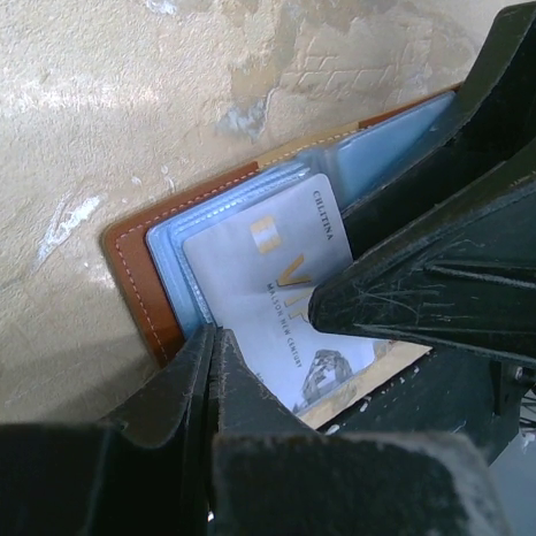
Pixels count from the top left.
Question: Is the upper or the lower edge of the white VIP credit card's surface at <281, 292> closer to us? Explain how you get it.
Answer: Normal (right, down, forward): [0.46, 0.25, -0.85]
Result: upper

